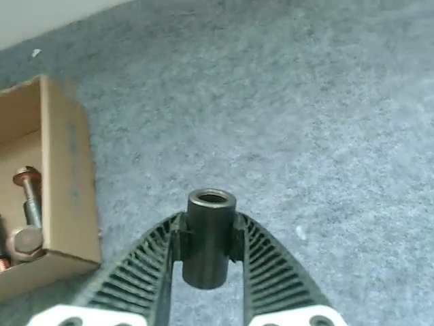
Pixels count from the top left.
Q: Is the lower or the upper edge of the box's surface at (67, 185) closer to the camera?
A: lower
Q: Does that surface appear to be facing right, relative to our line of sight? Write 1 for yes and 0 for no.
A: 1
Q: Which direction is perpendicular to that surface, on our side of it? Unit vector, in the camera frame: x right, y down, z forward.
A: [0.92, -0.37, -0.09]
